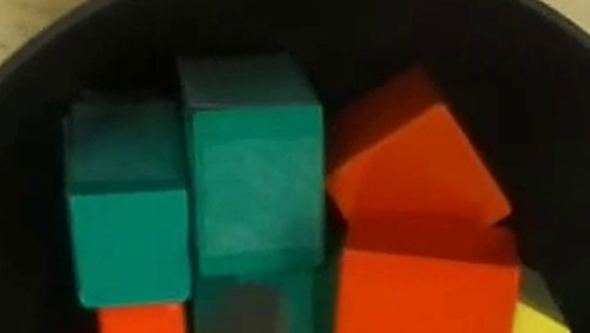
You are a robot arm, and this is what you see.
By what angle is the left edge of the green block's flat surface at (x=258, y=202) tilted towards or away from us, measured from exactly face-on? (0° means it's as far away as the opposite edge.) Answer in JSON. {"direction": "towards", "degrees": 5}
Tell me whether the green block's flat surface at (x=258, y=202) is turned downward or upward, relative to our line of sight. Down
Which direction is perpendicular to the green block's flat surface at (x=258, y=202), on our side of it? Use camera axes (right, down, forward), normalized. [0.10, 0.28, -0.95]
